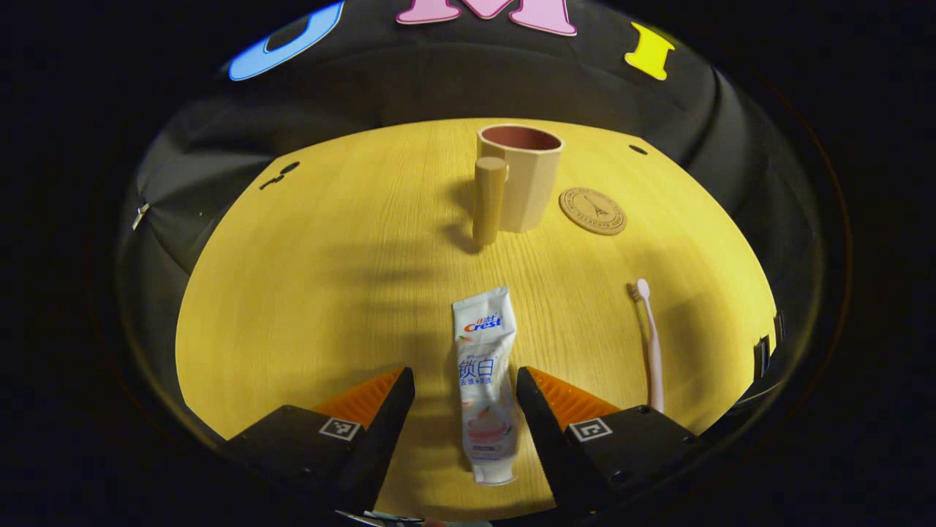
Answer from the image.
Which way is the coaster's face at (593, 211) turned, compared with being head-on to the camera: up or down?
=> Up.
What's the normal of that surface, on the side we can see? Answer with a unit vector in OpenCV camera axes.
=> [-0.01, -0.53, -0.85]
